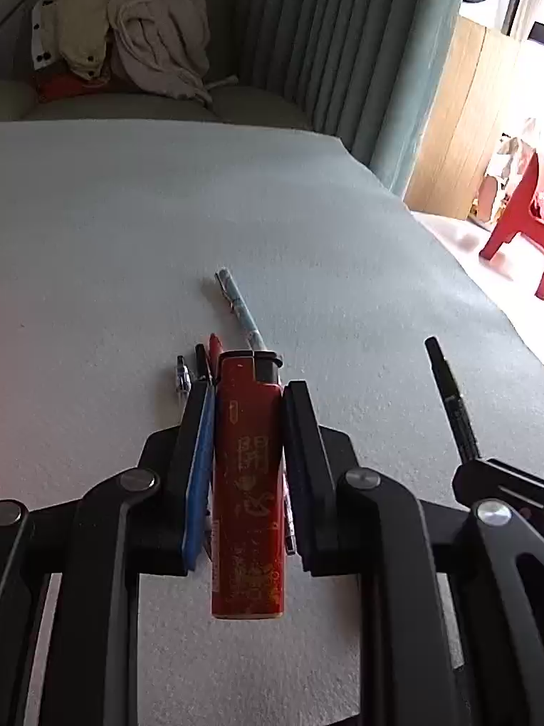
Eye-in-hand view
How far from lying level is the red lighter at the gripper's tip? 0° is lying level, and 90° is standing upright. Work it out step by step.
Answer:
Ends: upper 247,349; lower 250,619
Axis, lower to upper (right, down, forward): x=-0.04, y=-0.94, z=0.35
Up: x=0.22, y=-0.66, z=-0.72
Result: 21 deg
